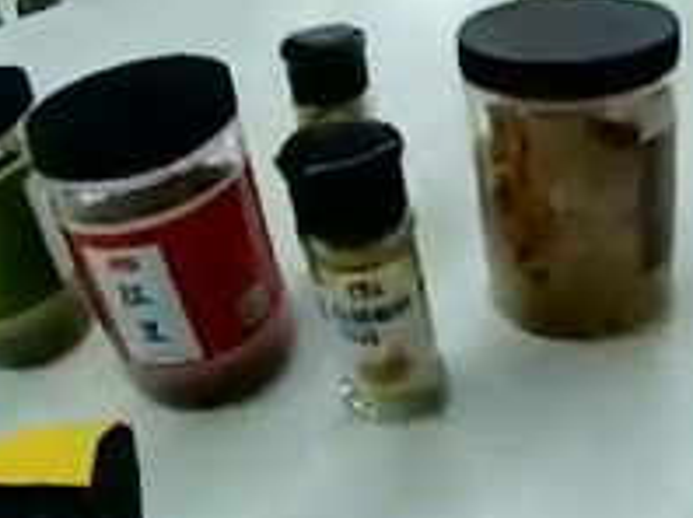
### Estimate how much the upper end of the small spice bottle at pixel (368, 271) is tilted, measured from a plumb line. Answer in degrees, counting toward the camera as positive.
-2

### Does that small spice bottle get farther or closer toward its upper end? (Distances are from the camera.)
closer

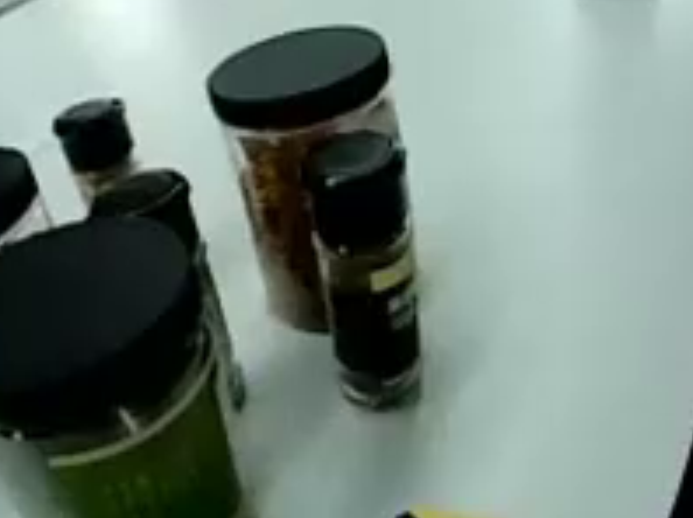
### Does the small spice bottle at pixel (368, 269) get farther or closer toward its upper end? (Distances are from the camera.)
closer

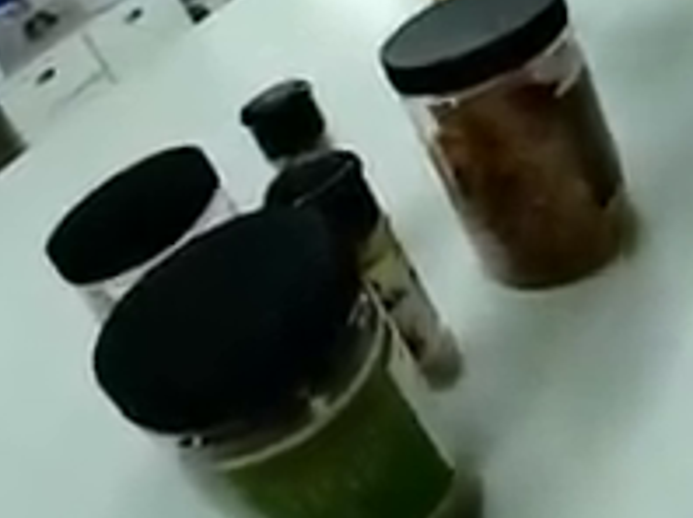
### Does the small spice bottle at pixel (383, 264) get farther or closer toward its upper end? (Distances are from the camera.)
closer

